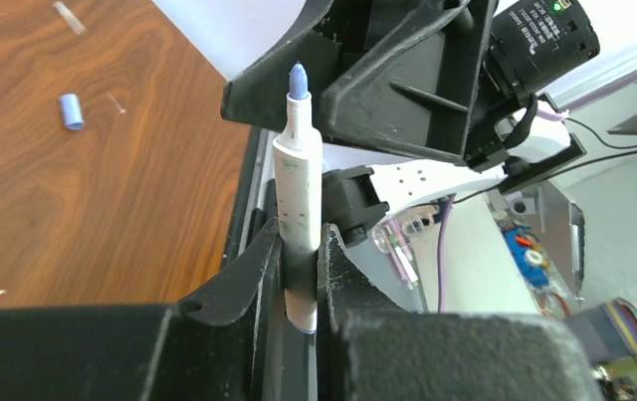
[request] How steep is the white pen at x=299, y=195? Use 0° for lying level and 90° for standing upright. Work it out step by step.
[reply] Ends: upper x=300, y=63; lower x=298, y=333
Axis, lower to upper (right, down, forward): [0.03, -0.78, -0.63]
Up: [0.80, -0.43, -0.41]
Result: 38°.
